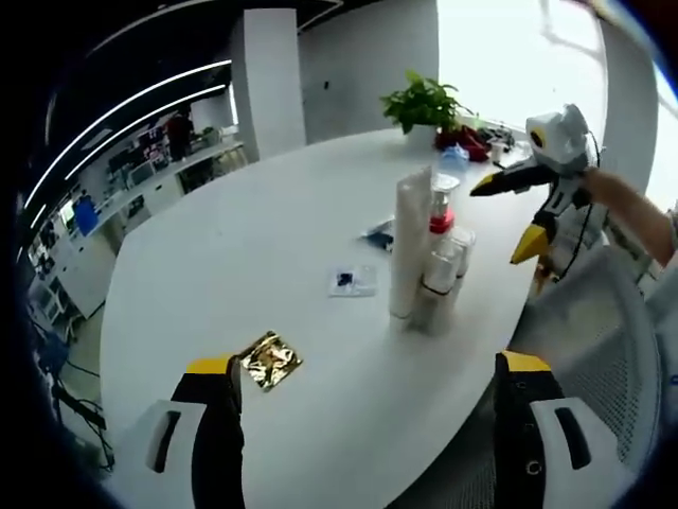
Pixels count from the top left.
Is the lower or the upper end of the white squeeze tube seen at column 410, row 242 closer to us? the upper end
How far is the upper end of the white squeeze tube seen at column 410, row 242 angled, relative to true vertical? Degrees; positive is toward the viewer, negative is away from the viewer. -3
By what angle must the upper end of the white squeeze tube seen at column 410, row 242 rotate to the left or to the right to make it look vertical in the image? turn it 6 degrees to the left
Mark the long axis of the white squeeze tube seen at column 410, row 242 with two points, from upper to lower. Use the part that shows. column 416, row 165 and column 399, row 319
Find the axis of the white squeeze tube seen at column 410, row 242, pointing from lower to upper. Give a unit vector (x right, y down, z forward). (-0.10, -0.79, -0.60)
